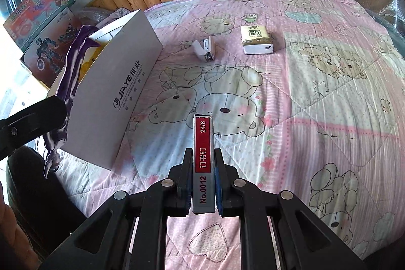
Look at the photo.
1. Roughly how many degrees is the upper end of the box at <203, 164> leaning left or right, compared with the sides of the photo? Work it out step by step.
Ends: upper <202, 114>; lower <204, 213>
Result: 1 degree left
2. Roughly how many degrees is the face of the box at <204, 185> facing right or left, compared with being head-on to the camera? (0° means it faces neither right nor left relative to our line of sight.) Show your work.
Normal (right, down, forward): [0.02, -0.27, -0.96]
Result: 2 degrees right
